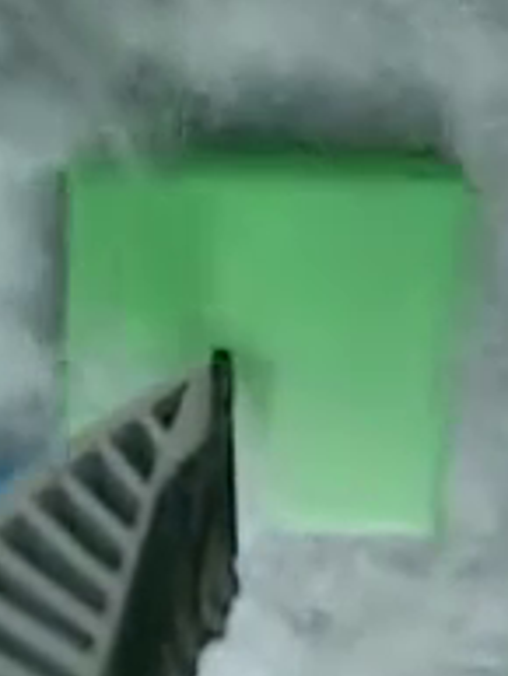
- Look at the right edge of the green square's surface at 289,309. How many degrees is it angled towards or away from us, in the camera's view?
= 4 deg away from us
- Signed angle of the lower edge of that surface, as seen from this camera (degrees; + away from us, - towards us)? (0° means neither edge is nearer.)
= 36
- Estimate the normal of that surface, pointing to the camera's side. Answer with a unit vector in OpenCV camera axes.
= [0.03, 0.60, -0.80]
